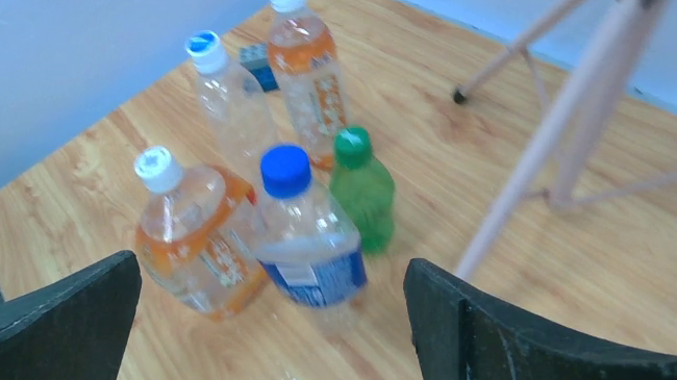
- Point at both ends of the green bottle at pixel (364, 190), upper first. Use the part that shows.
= (344, 129) and (384, 251)
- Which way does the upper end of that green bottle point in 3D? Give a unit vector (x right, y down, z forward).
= x=-0.26, y=-0.67, z=-0.70
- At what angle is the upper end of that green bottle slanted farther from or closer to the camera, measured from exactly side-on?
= closer to the camera by 47°
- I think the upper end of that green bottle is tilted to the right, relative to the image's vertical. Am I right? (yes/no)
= no
